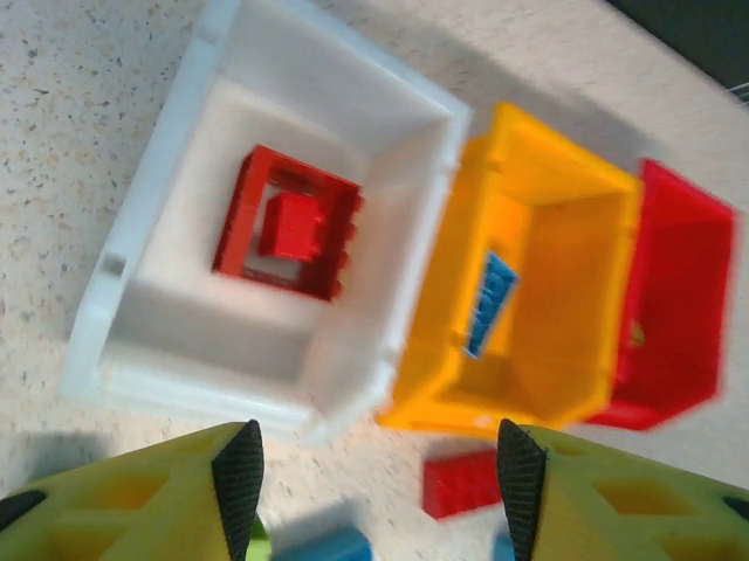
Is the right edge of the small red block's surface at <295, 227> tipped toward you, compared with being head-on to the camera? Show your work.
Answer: Normal (right, down, forward): x=0.50, y=0.03, z=-0.87
Result: no
